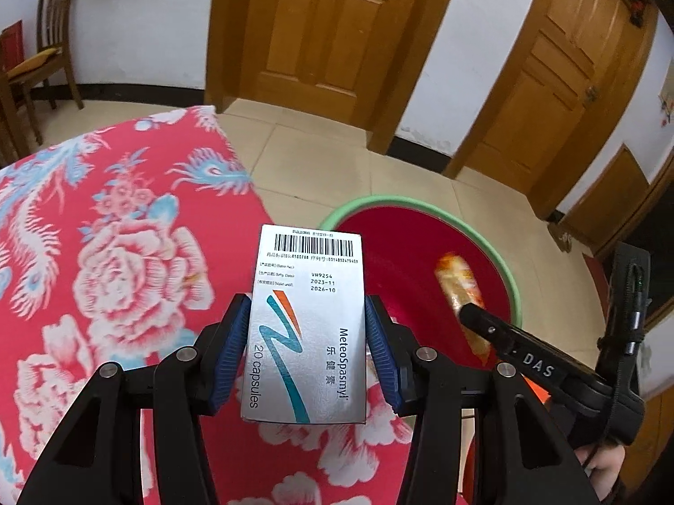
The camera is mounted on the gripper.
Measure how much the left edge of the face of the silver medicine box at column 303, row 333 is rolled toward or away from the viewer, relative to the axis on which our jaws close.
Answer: 6° toward the viewer
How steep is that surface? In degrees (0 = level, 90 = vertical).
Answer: 9°
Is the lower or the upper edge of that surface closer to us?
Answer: The lower edge
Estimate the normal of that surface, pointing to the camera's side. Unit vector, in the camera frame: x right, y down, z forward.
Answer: [0.20, -0.47, -0.86]
